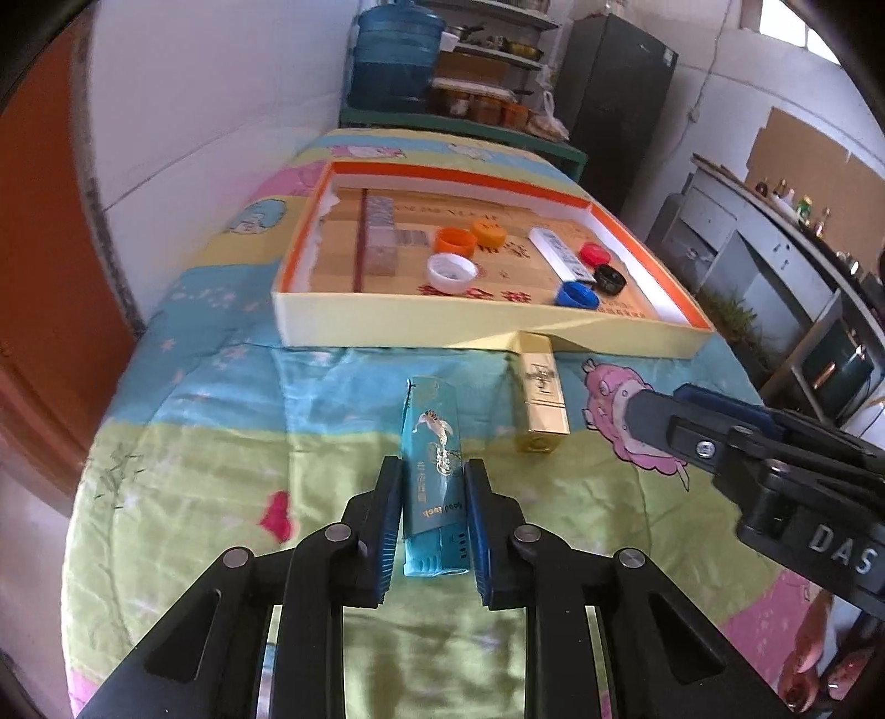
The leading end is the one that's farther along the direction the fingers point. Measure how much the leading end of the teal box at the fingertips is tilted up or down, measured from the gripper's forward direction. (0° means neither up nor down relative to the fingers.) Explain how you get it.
Ends: upper (x=429, y=376); lower (x=437, y=576)
Axis, lower to upper (right, down, forward): [-0.05, -0.66, 0.75]
Fingers: [-0.03, -0.21, 0.98]
Result: up by 29°

